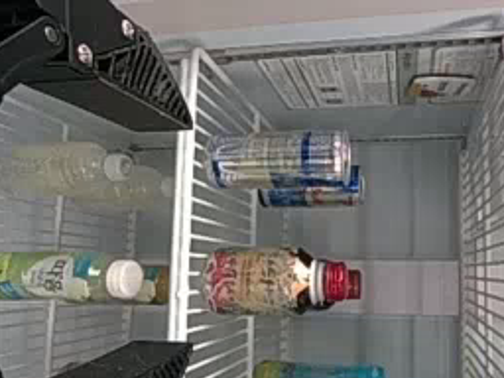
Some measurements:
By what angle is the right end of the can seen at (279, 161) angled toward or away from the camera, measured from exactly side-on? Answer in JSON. {"direction": "toward", "degrees": 16}
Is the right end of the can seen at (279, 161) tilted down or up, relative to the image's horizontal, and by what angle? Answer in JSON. {"direction": "up", "degrees": 2}
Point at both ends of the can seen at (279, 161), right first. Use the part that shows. (349, 159) and (205, 163)
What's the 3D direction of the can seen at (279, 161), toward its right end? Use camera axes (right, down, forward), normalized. (0.94, -0.03, -0.33)
